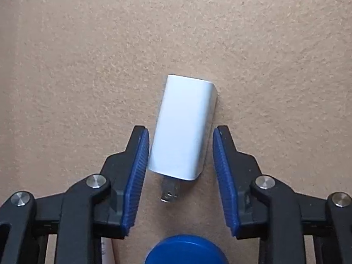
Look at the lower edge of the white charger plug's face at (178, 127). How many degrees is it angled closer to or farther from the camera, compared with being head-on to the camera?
1° closer to the camera

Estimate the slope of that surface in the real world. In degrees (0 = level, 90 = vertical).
4°

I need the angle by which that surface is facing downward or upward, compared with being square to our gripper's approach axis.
29° upward

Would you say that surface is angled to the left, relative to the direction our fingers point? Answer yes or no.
yes

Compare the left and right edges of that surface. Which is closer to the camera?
the right edge

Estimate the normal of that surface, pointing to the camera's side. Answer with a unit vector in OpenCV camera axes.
x=-0.19, y=0.00, z=-0.98

